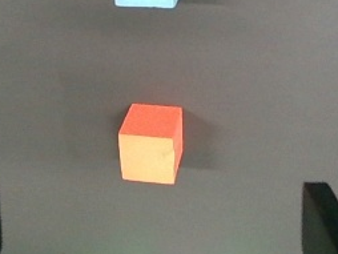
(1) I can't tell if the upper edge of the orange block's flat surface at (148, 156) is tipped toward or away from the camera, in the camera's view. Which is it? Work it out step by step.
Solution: Normal (right, down, forward): x=-0.15, y=0.56, z=-0.82
Result: toward the camera
